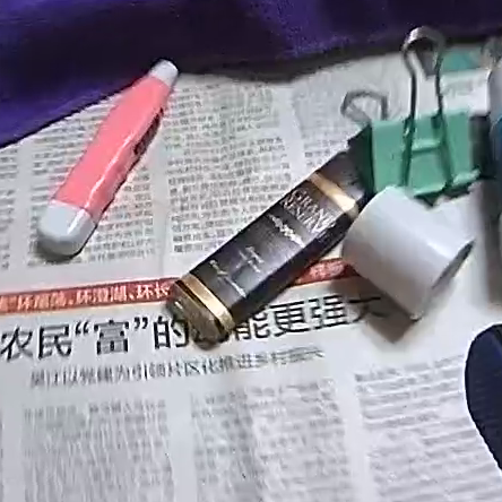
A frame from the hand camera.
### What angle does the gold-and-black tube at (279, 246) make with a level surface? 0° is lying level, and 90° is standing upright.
1 deg

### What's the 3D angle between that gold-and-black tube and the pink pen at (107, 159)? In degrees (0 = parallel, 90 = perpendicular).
23 deg

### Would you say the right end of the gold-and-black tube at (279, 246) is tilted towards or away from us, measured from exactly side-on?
away

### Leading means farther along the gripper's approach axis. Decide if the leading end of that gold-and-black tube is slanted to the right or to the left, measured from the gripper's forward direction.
right

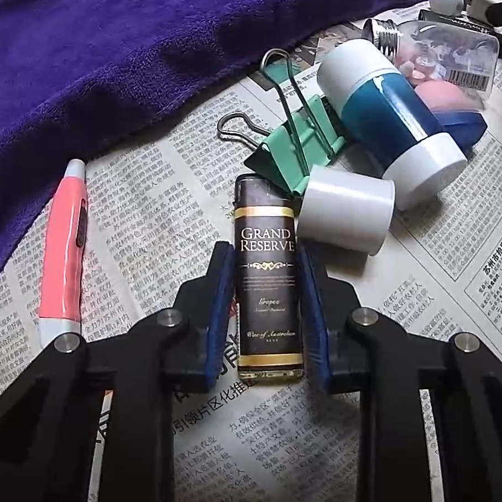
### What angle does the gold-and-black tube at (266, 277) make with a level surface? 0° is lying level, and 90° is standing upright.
3 deg

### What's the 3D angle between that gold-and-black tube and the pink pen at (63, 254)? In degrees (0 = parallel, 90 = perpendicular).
6 deg

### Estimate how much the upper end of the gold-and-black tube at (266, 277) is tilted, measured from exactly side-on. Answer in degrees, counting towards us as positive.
-11

